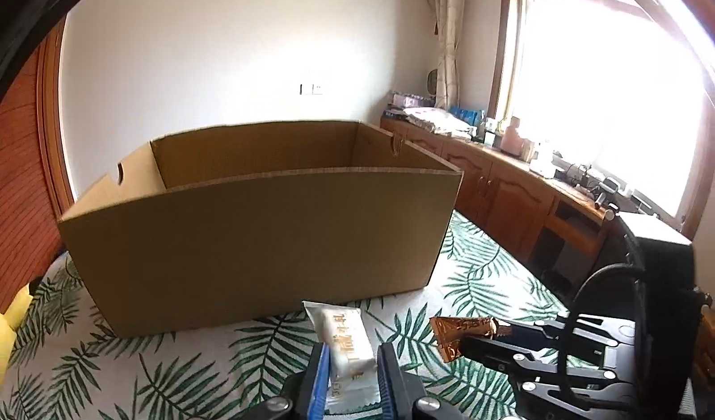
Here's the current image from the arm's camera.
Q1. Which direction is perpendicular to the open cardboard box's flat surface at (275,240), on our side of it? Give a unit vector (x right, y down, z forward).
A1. (0.35, 0.48, -0.80)

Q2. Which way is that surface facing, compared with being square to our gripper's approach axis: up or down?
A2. Down

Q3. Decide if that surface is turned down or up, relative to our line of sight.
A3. Down

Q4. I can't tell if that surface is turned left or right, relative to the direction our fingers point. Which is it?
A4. Right

